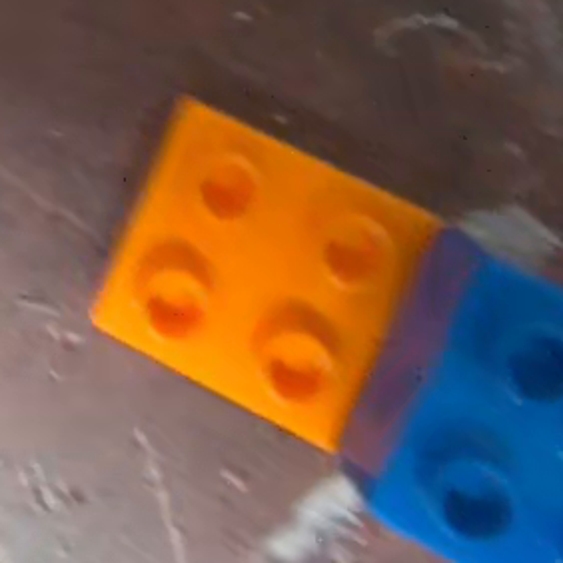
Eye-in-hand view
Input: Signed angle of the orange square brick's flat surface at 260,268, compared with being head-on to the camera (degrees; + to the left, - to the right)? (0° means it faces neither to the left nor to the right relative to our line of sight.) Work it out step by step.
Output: Normal (right, down, forward): (0.16, 0.20, -0.97)
Result: -9
